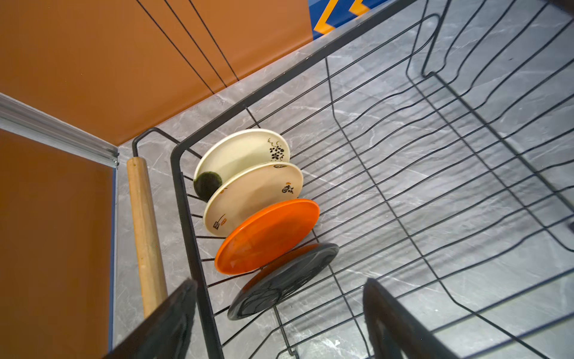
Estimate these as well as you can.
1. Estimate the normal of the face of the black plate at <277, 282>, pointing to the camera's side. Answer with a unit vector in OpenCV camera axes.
(0.47, 0.69, -0.55)
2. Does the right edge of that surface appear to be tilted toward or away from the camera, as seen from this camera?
away
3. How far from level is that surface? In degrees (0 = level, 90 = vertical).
80°
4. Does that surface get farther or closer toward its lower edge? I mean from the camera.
farther
